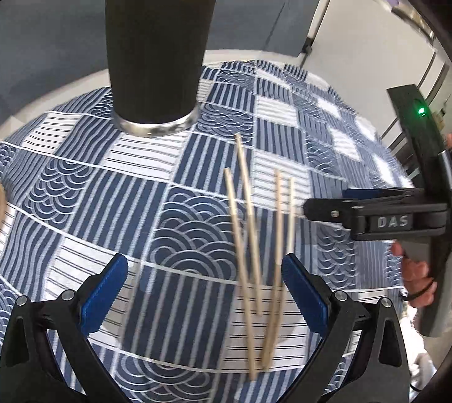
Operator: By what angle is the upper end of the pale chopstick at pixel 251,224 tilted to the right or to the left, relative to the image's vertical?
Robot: to the left by 7°
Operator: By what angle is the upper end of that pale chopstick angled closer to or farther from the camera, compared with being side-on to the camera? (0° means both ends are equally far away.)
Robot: farther from the camera by 26°
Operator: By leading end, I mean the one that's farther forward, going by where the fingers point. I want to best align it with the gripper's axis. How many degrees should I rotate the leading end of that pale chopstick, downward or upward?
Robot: turn it downward by 47°
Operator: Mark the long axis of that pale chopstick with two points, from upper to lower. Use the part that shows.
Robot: 237,132 and 259,315
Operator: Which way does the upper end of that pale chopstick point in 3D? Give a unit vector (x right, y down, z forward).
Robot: [-0.07, -0.88, 0.47]
